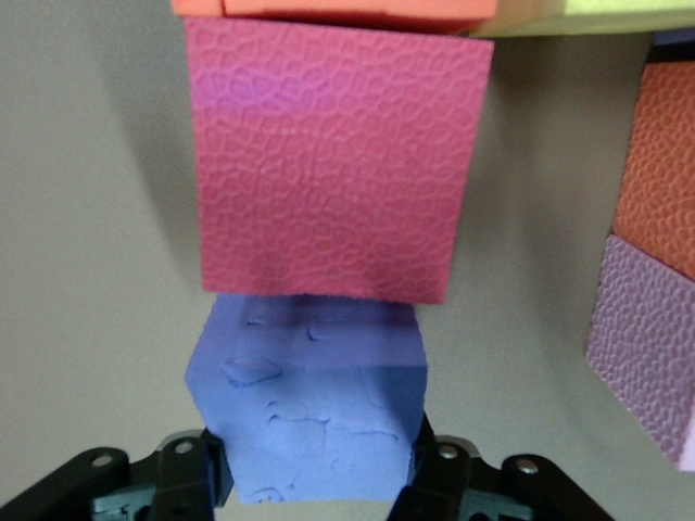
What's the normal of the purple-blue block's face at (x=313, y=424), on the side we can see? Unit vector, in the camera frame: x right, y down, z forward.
[0.00, 0.48, -0.88]
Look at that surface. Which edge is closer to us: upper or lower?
upper
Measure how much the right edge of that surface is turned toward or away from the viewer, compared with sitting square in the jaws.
0°
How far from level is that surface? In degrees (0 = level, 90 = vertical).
5°
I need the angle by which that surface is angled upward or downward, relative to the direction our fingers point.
down by 24°
